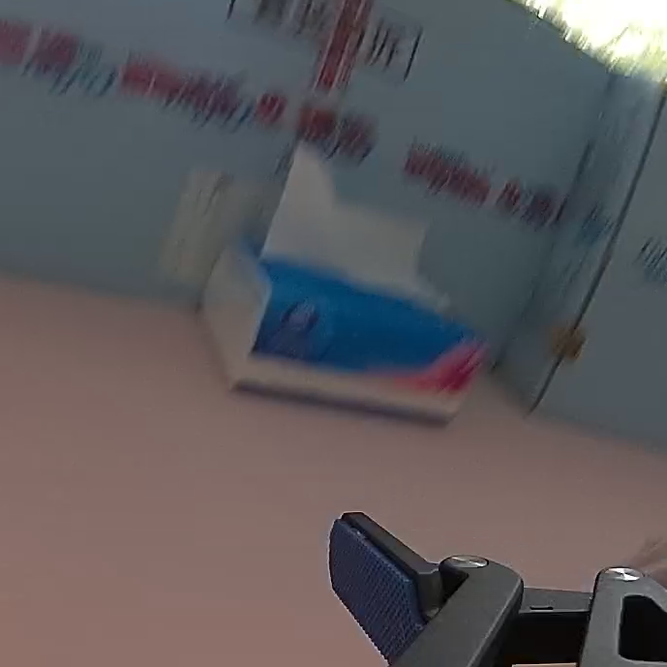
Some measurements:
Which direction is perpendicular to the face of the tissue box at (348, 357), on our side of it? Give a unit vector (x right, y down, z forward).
x=0.37, y=0.40, z=-0.84
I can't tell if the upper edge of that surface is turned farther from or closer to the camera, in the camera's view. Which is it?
Closer to the camera
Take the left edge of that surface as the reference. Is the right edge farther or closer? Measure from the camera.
Farther
